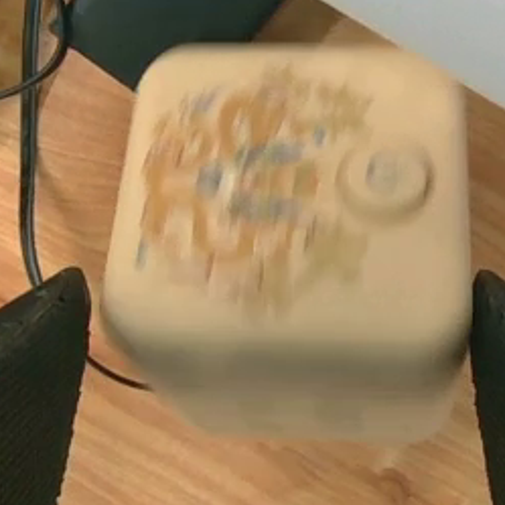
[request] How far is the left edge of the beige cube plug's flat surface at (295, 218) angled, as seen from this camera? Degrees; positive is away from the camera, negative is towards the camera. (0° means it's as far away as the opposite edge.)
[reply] 6
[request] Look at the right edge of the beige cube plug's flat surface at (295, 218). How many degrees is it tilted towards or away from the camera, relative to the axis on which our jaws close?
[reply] 5° towards.
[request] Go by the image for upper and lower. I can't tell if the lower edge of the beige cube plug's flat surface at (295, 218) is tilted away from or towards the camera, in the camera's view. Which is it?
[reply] Towards.
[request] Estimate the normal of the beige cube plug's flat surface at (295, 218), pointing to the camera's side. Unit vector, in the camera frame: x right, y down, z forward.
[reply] [-0.15, -0.29, -0.95]
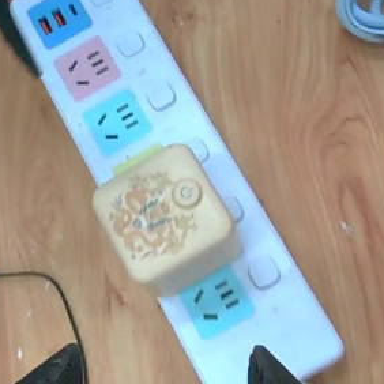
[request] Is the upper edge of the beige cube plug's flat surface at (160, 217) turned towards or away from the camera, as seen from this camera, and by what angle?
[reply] 15° away.
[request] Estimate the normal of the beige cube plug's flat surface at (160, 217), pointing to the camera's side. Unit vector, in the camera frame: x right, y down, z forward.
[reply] [-0.14, -0.30, -0.94]
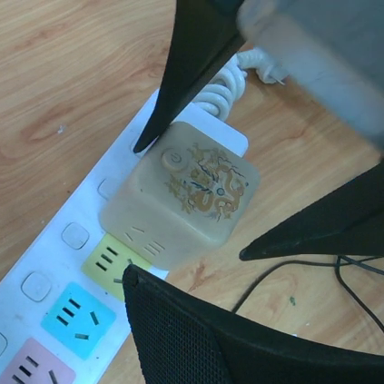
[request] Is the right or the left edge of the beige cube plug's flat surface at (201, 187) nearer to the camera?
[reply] Left.
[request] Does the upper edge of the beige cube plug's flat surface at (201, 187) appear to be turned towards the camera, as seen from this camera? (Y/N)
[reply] N
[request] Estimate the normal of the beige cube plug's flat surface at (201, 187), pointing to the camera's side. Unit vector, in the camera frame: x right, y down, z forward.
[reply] [0.46, -0.40, -0.79]
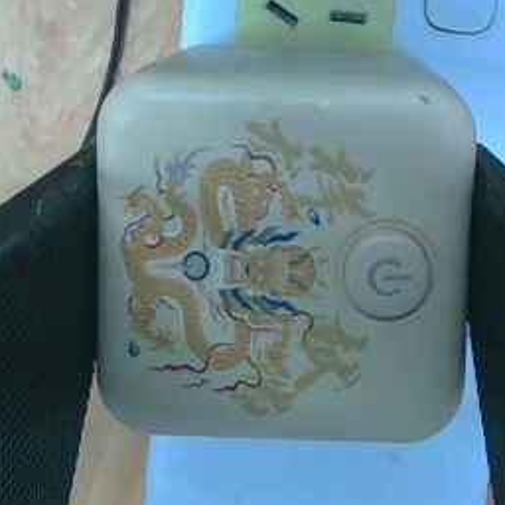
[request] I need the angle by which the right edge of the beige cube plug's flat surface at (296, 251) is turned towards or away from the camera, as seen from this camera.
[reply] 2° towards.
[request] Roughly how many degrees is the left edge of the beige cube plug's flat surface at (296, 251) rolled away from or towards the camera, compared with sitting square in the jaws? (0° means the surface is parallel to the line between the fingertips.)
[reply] 0°.
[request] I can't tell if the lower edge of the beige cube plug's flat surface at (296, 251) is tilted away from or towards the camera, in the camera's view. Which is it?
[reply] Away.
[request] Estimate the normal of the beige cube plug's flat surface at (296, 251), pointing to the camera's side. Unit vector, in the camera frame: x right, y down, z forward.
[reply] [-0.08, 0.27, -0.96]
